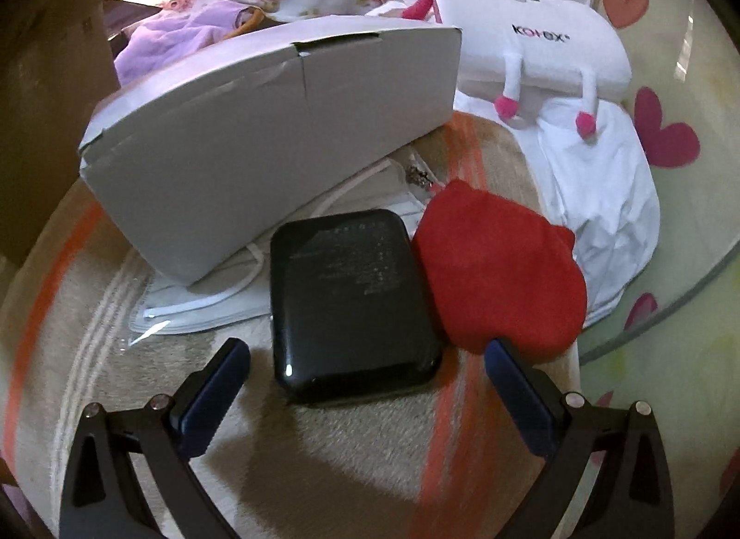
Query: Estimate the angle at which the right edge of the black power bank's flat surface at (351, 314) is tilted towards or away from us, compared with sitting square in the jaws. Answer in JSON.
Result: {"direction": "away", "degrees": 1}
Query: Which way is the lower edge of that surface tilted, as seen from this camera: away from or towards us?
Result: Towards
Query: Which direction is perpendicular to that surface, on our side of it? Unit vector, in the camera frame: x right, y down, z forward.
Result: x=0.05, y=-0.49, z=-0.87
